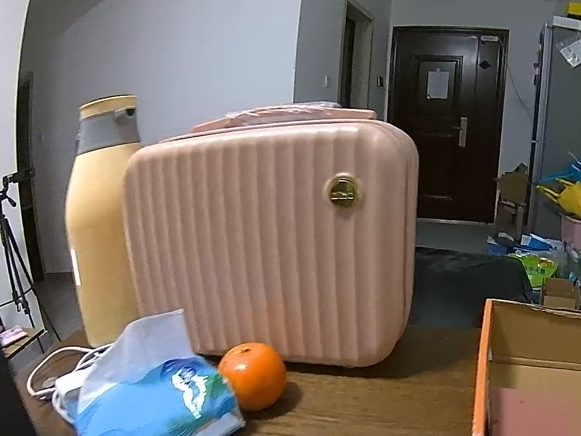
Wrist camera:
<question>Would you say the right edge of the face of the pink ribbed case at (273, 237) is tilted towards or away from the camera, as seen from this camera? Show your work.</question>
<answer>Normal (right, down, forward): [-0.37, 0.19, -0.91]
Result: Towards the camera</answer>
